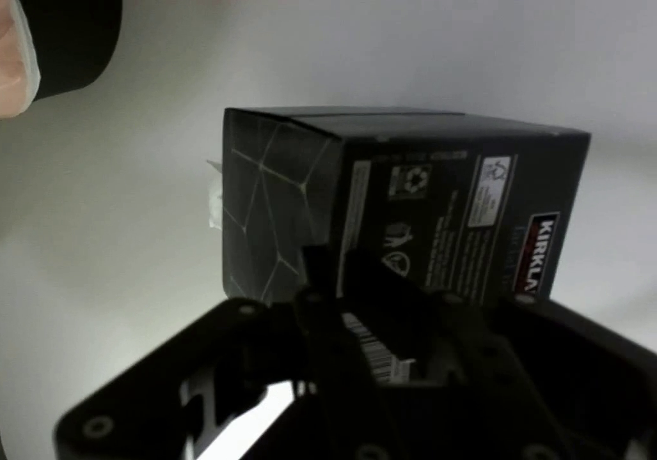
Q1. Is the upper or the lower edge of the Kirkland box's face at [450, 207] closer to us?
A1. upper

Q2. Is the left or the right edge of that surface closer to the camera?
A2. left

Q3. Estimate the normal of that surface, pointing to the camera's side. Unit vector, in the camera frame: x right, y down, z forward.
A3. [0.41, 0.37, -0.83]

